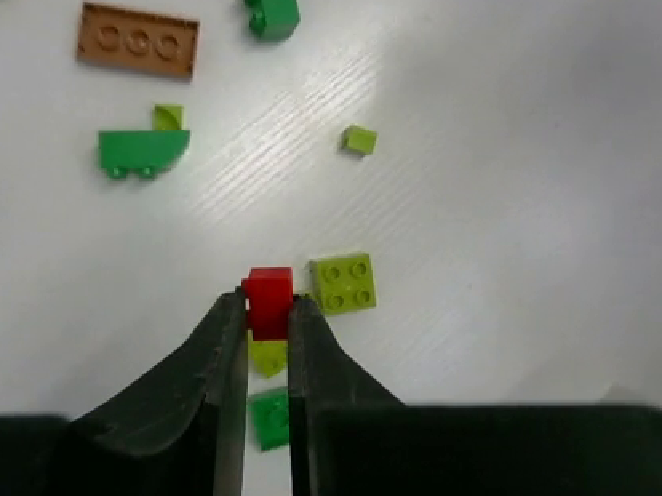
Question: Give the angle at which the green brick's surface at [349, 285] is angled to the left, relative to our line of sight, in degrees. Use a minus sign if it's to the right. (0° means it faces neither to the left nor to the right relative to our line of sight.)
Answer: -15

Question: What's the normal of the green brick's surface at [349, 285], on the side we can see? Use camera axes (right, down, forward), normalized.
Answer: [0.23, 0.00, -0.97]

